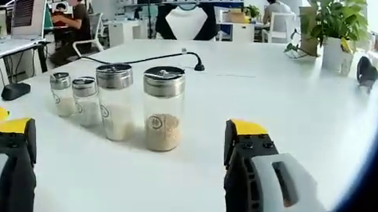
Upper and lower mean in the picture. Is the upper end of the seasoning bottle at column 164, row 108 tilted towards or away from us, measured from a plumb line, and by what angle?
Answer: 4° away from us.
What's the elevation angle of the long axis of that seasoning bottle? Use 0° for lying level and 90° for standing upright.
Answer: 86°.
